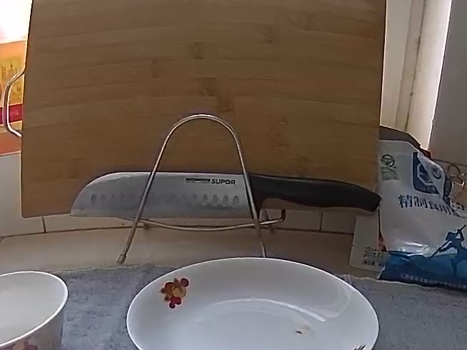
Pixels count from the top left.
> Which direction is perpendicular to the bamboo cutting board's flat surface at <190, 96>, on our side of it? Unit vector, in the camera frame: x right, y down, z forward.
(0.01, -0.05, -1.00)
